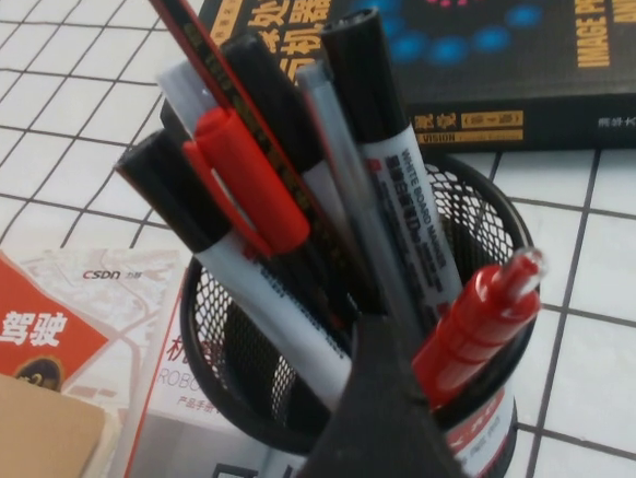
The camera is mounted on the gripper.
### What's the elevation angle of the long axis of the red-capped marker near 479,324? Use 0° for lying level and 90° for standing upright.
63 degrees

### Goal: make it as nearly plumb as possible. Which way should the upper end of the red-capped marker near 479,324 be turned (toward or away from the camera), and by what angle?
turn it toward the camera by 3 degrees

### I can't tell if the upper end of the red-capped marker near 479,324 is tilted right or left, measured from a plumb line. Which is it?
right

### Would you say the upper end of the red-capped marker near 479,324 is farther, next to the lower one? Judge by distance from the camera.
no

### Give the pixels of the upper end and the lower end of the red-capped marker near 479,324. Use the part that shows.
541,252 and 418,395

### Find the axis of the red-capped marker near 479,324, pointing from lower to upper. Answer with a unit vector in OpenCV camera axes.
(0.23, -0.59, -0.78)

